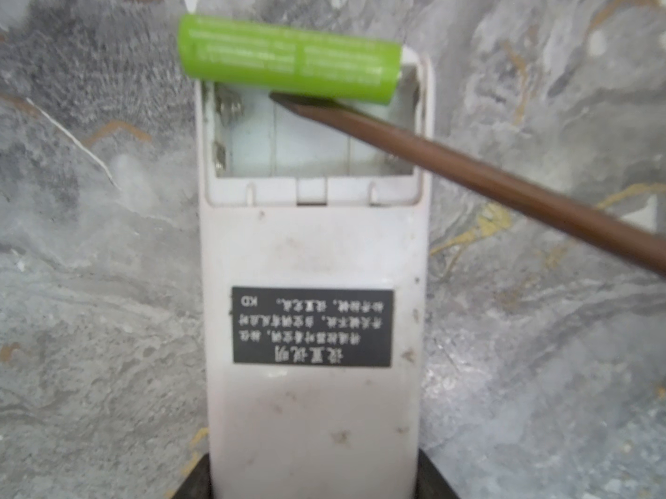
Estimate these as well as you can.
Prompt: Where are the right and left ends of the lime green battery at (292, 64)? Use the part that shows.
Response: (397, 84) and (177, 42)

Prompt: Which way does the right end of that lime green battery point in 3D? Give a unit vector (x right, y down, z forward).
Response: (0.98, 0.16, 0.09)

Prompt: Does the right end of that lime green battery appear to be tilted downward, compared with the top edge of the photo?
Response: Yes.

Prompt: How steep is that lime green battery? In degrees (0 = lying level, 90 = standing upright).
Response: 4°.

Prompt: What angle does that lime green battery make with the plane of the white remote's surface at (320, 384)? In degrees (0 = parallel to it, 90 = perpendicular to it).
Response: 3°.

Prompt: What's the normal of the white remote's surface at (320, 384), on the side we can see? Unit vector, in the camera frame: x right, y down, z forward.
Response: (0.03, 0.00, -1.00)

